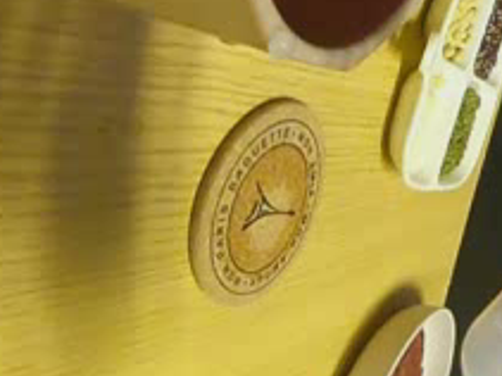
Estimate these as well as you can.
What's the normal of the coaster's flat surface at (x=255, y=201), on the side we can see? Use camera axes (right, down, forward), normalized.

(0.79, 0.26, -0.56)

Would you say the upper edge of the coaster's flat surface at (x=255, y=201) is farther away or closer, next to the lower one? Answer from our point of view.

closer

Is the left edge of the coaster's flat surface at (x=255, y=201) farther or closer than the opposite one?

closer

